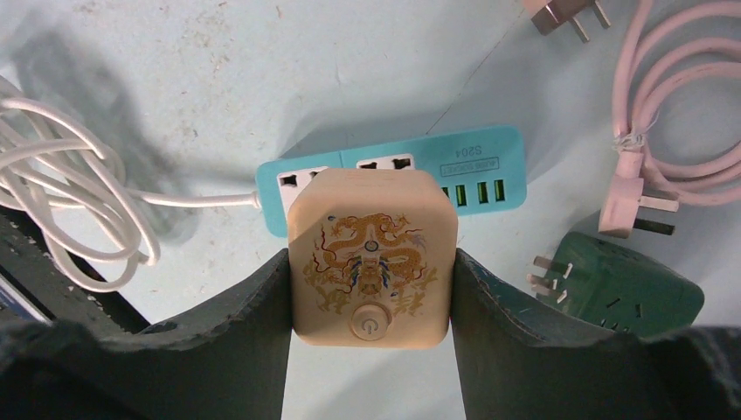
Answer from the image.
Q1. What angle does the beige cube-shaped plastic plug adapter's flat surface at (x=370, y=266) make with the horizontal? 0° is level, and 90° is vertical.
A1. 7 degrees

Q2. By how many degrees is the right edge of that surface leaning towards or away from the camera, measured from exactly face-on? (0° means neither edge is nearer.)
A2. 0 degrees

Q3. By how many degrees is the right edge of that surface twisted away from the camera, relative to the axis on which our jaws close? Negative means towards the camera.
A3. 1

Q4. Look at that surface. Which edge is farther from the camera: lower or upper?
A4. The lower edge

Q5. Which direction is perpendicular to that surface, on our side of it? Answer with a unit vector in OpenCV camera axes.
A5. x=0.00, y=0.24, z=-0.97

